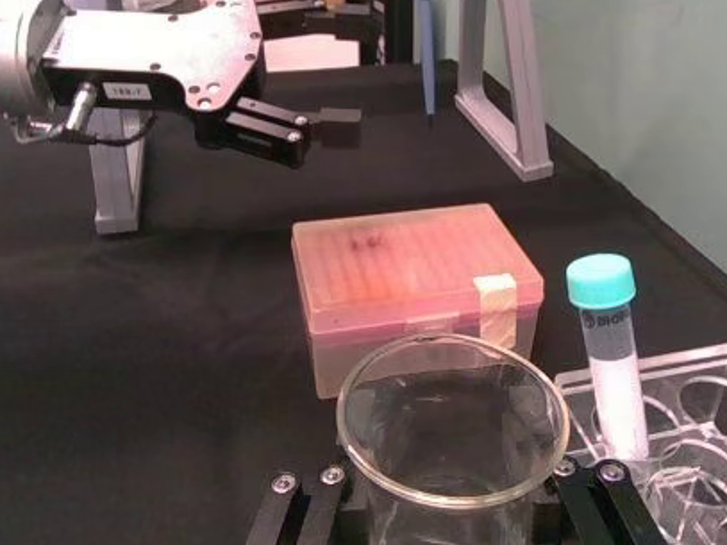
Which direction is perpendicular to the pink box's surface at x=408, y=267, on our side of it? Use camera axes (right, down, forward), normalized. (-0.01, -0.79, -0.61)
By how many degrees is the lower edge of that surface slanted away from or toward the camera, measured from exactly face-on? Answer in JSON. {"direction": "toward", "degrees": 53}
